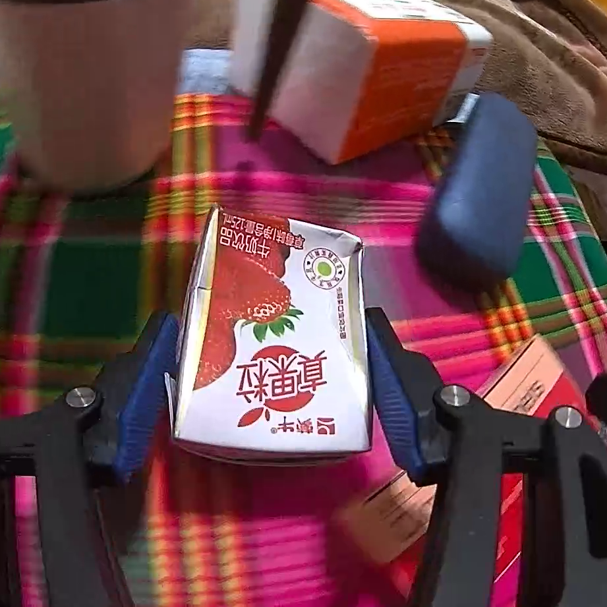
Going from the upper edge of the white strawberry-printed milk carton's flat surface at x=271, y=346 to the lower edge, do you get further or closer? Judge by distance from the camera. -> closer
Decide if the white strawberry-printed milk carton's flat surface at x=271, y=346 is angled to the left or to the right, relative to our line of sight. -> to the right
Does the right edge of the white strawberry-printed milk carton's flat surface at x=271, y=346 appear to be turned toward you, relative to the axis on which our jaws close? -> no
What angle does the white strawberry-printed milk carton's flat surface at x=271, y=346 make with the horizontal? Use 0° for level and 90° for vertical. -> 3°
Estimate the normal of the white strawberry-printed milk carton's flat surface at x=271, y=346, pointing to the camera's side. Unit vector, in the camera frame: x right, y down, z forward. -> (0.31, -0.38, -0.87)
